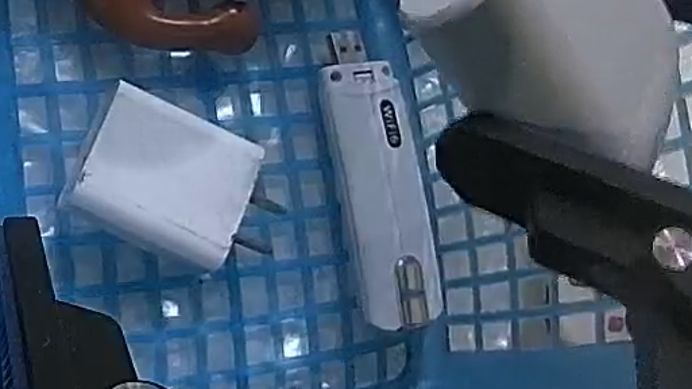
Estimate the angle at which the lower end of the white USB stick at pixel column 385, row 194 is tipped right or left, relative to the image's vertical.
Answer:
10 deg right
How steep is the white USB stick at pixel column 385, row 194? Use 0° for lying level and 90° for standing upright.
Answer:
2 deg
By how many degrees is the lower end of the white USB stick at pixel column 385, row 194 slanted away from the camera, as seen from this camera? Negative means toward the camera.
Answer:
-5
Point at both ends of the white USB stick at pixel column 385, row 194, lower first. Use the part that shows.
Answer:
column 404, row 332 and column 358, row 56
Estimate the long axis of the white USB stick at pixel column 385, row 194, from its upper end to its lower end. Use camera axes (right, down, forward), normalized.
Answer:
x=0.19, y=0.98, z=-0.10
